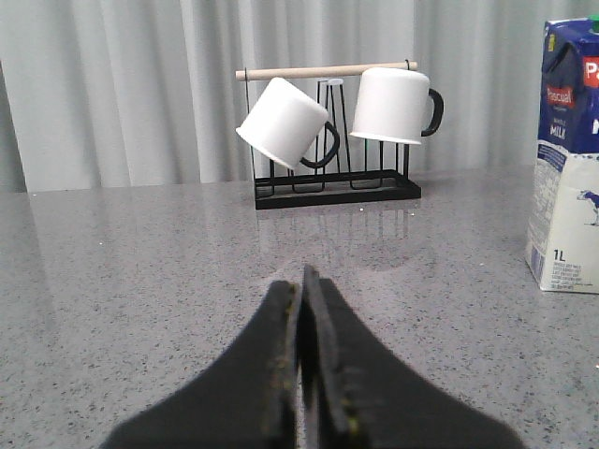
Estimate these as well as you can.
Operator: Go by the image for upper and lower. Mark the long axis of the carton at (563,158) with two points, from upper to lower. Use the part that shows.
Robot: (568,19) and (559,291)
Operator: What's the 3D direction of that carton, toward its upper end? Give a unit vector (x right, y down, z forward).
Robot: x=-0.04, y=-0.98, z=-0.18
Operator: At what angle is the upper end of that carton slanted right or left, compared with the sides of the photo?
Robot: 2° right.
